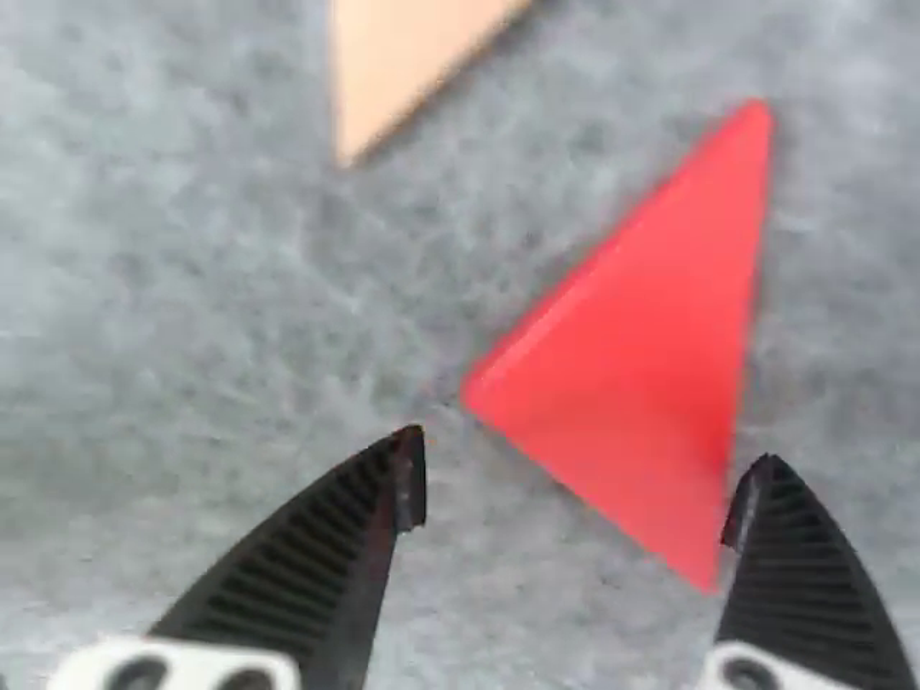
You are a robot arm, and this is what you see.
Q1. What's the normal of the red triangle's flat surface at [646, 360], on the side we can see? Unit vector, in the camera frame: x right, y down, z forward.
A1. [-0.05, 0.45, -0.89]

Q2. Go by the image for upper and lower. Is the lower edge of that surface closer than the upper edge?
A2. no

